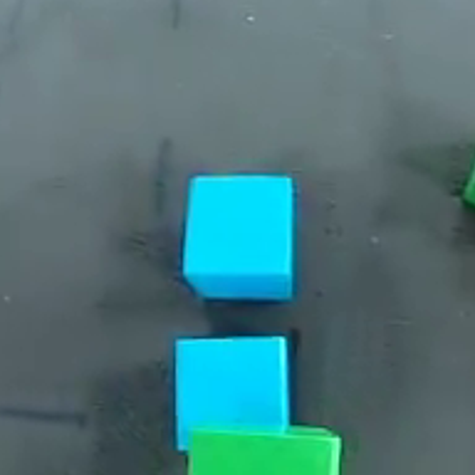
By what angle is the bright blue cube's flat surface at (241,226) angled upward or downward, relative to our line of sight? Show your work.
Normal (right, down, forward): x=-0.10, y=-0.33, z=-0.94
Result: up by 21°
